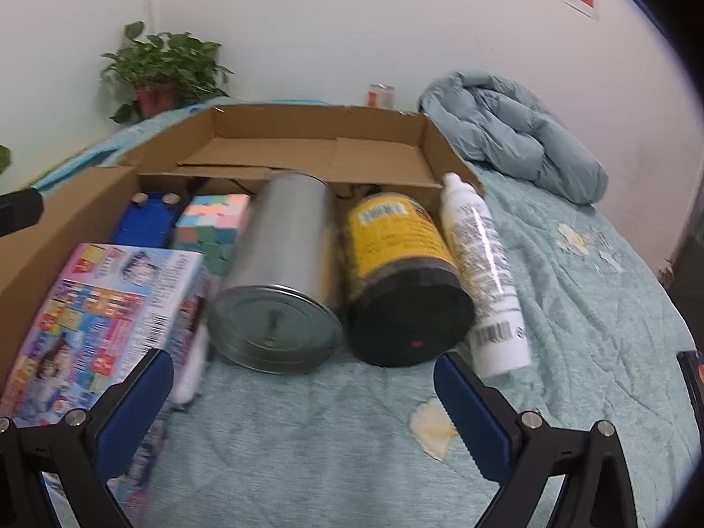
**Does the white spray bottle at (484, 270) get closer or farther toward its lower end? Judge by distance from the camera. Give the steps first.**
Ends: lower (508, 371); upper (447, 173)
Axis, upper to lower (right, down, forward): x=0.13, y=0.88, z=-0.45
Result: closer

